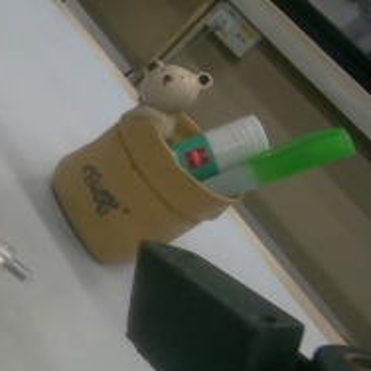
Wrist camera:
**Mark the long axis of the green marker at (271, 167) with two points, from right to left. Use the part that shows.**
(348, 136) and (207, 193)

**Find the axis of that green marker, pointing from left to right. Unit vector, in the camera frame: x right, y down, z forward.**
[0.90, -0.41, -0.13]

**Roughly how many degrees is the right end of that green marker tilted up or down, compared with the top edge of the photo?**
22° up

